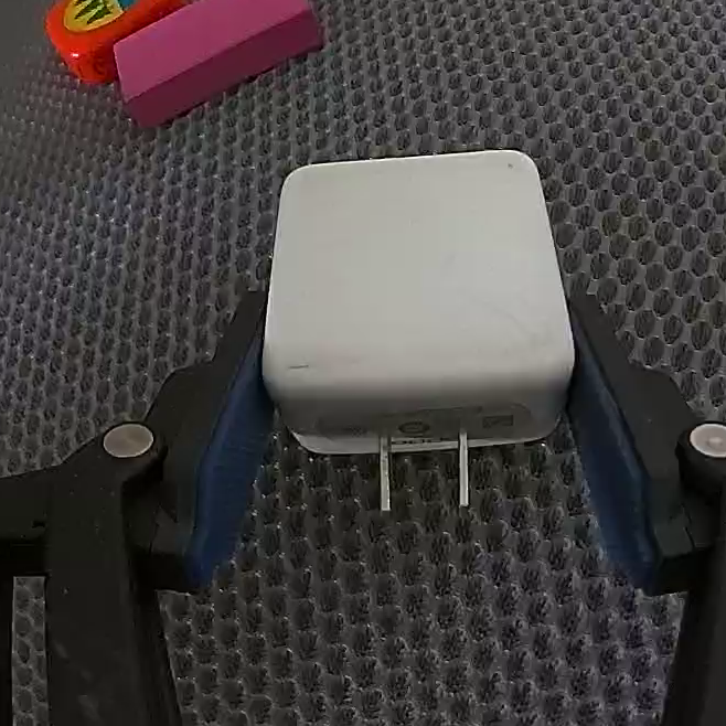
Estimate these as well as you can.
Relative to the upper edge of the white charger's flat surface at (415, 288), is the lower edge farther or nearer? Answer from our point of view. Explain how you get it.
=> Normal (right, down, forward): x=-0.17, y=-0.38, z=-0.91
Result: nearer
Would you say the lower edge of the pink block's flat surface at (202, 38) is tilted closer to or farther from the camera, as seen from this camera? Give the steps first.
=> Normal (right, down, forward): x=-0.21, y=-0.27, z=-0.94
Result: closer to the camera
